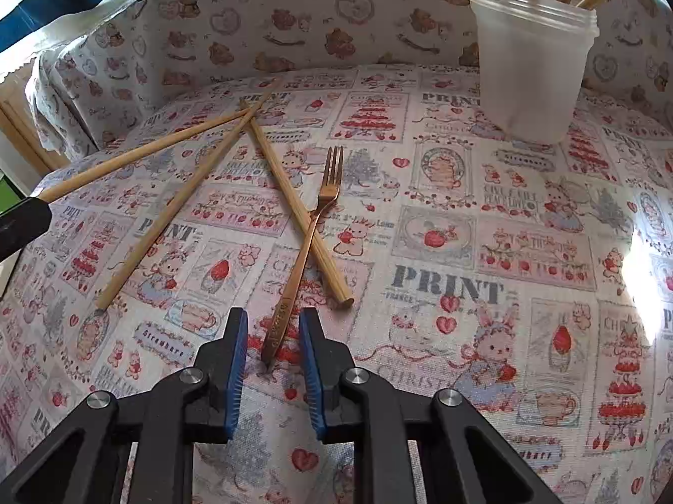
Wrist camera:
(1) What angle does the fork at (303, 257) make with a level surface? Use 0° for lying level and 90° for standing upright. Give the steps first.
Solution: Ends: upper (342, 147); lower (260, 366)
Axis, lower to upper (right, down, forward): [0.25, -0.81, 0.53]
Up: [-0.14, -0.55, -0.82]
Result: 1 degree
